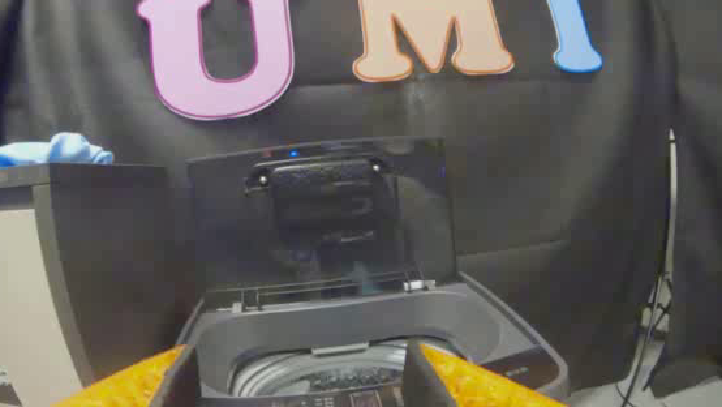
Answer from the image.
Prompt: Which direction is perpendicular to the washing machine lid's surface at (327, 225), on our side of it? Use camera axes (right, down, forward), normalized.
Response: x=0.12, y=0.14, z=-0.98

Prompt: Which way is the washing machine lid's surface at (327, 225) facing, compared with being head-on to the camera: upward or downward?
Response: Downward.

